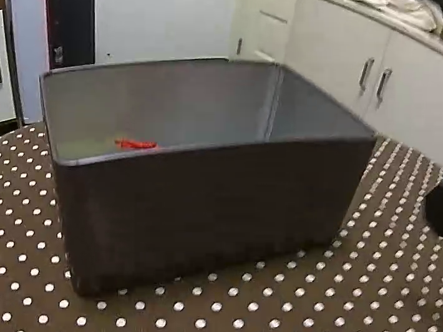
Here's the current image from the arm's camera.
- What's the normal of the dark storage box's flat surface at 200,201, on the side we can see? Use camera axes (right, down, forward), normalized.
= x=0.41, y=0.55, z=-0.73
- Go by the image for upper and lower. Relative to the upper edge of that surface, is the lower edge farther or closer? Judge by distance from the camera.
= Farther
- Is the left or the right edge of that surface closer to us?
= Left
